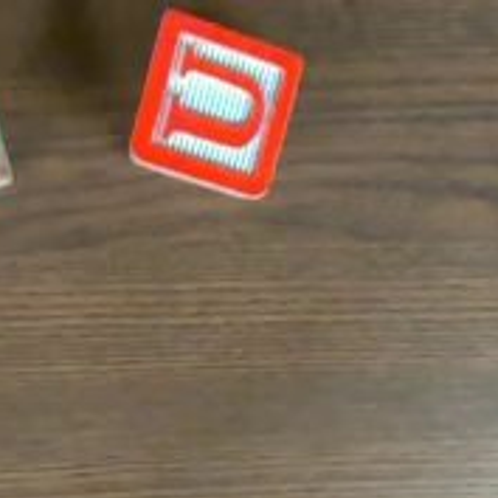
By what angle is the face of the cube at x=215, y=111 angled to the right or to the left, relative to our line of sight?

right by 3°

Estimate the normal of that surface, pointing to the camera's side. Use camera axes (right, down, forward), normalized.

x=0.09, y=0.05, z=-0.99

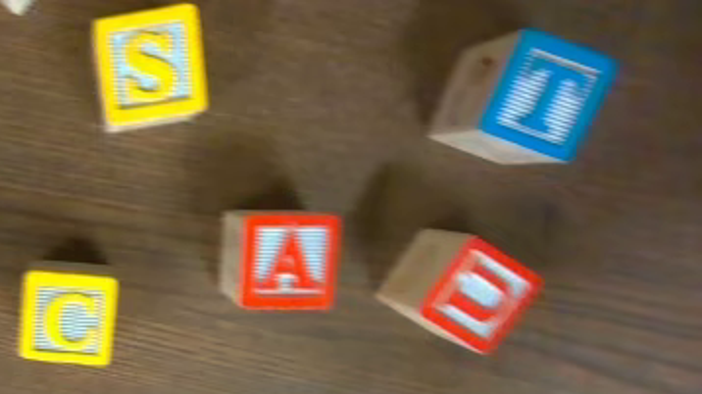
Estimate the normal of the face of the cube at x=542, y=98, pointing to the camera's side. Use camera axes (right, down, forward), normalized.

x=0.36, y=0.03, z=-0.93

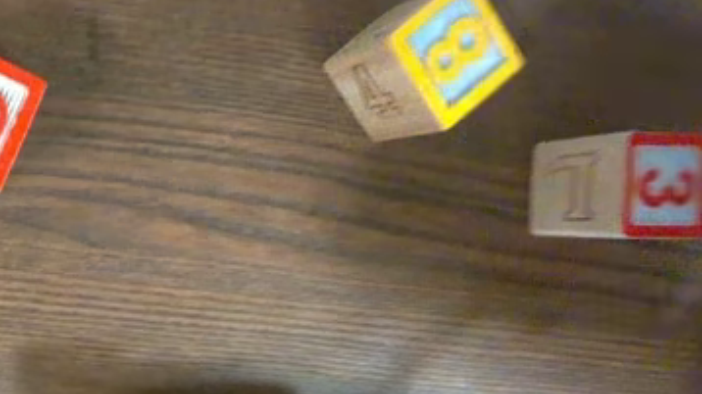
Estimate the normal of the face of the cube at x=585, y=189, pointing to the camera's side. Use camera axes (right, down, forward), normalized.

x=-0.85, y=-0.02, z=-0.53

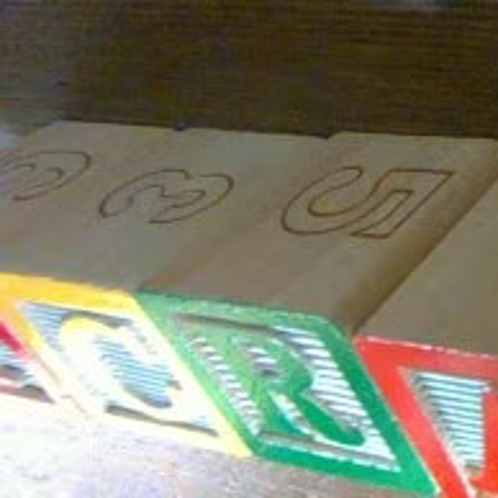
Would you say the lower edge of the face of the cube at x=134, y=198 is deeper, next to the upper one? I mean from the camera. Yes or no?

no

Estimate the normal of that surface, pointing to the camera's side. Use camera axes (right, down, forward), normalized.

x=-0.45, y=-0.76, z=-0.47

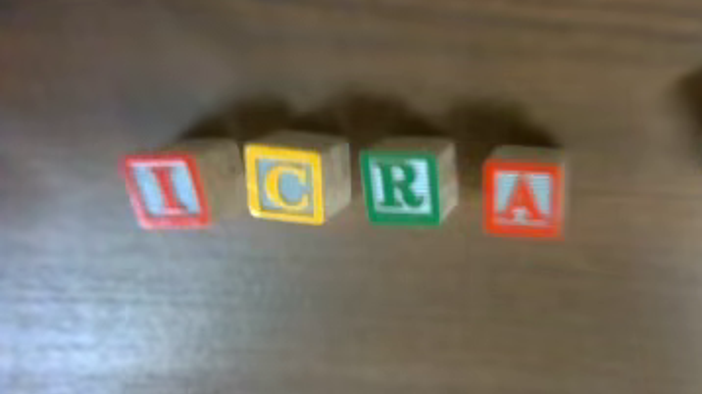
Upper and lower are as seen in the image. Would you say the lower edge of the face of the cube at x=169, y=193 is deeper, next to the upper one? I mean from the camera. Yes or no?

yes

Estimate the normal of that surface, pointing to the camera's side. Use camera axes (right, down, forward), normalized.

x=-0.38, y=0.31, z=-0.87

